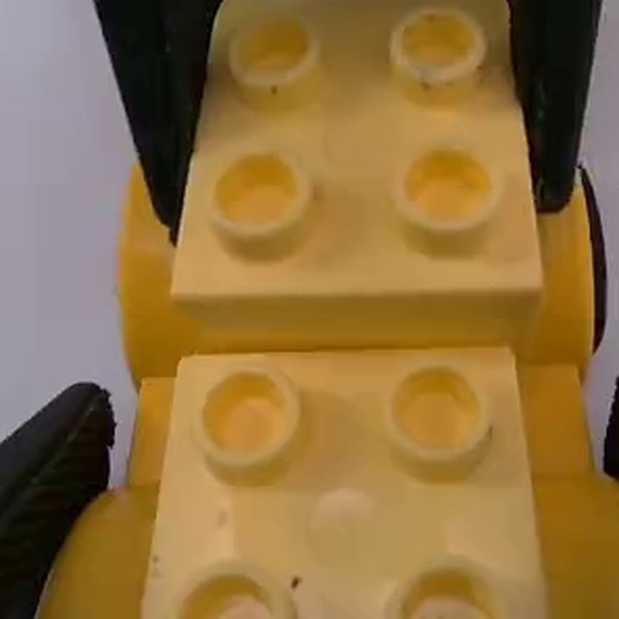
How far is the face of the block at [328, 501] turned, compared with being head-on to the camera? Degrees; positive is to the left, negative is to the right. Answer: 7
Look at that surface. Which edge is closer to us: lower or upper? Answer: lower
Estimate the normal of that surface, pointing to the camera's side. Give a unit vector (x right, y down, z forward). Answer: [-0.13, -0.45, -0.88]
